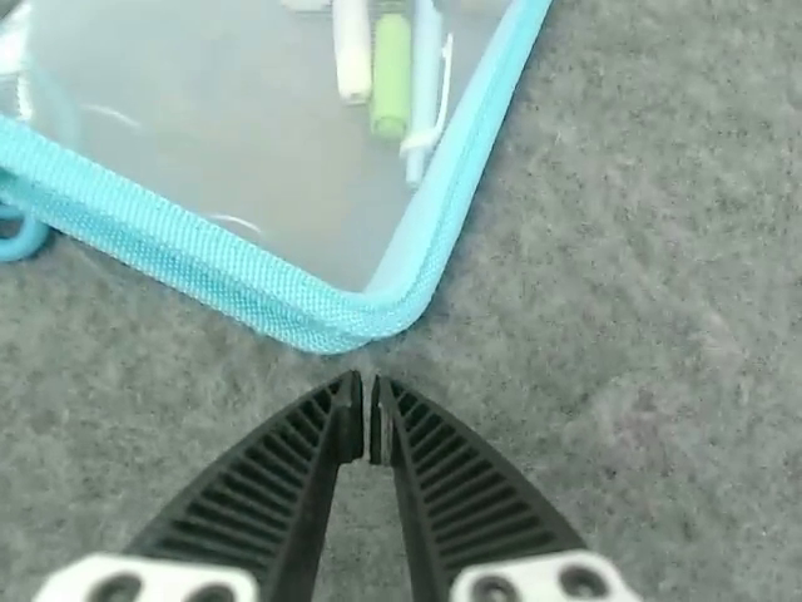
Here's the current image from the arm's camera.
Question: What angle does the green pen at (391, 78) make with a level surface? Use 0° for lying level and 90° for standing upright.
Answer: 1°

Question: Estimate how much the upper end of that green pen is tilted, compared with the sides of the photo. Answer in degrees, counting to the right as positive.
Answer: 1

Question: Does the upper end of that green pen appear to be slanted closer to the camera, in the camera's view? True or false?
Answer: False

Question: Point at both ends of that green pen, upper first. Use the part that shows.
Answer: (392, 12) and (390, 139)

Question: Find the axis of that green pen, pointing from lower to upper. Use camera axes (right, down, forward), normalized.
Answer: x=0.02, y=-0.96, z=0.28

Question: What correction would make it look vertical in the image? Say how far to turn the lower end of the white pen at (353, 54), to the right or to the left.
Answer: Turn it 1° left

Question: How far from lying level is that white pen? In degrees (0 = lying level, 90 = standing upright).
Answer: 0°

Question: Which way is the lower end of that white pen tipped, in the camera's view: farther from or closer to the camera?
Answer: Closer

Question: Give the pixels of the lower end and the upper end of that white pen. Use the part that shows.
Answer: (354, 104) and (353, 0)

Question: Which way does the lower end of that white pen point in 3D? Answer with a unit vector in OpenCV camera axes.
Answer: x=0.03, y=0.96, z=-0.29

